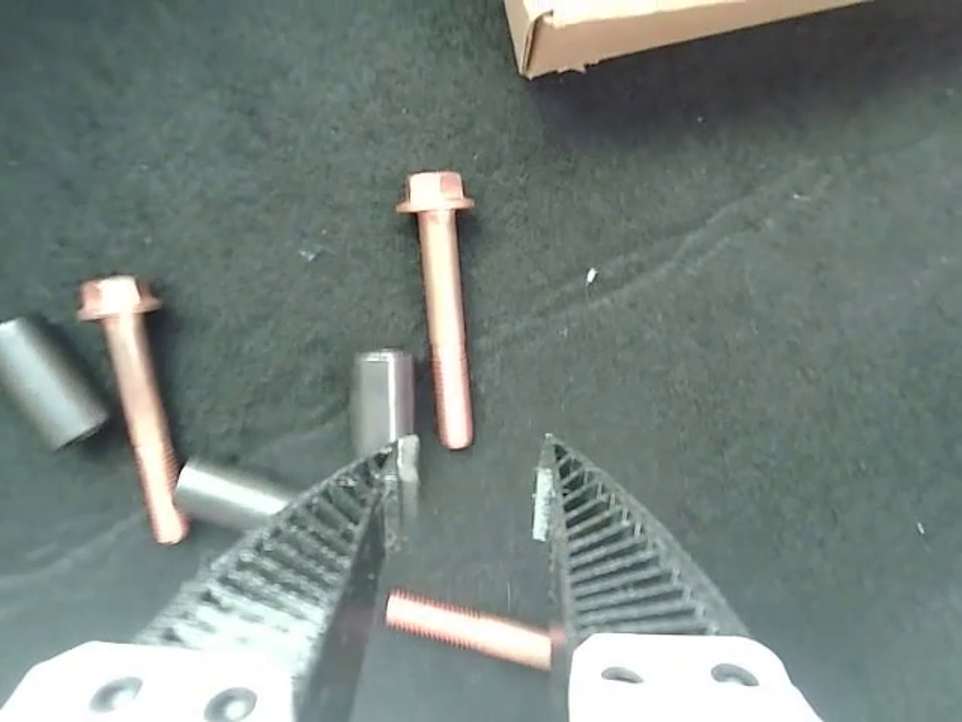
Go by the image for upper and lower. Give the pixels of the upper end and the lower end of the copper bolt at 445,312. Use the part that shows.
433,171 and 457,449
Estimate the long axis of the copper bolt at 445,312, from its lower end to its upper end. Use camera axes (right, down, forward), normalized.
x=-0.07, y=-0.97, z=-0.22
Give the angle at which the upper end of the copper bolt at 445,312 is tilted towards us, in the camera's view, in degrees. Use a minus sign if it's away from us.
8
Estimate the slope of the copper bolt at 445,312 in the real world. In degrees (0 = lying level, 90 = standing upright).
5°.
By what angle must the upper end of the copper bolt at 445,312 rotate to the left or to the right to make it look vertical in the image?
Turn it 5° right.
